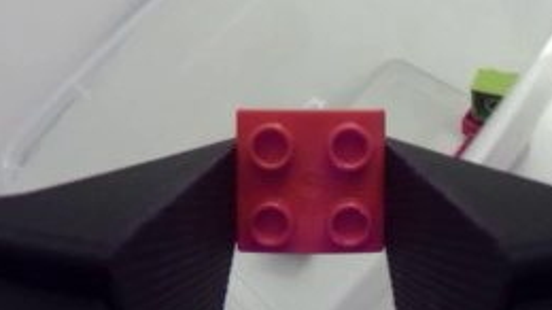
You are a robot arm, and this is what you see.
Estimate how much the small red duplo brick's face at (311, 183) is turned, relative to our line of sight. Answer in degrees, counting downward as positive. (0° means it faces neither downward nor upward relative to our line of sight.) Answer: 7
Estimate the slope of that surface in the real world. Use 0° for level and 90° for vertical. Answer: 35 degrees
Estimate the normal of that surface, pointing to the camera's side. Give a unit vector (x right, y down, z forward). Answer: x=-0.07, y=0.07, z=-1.00
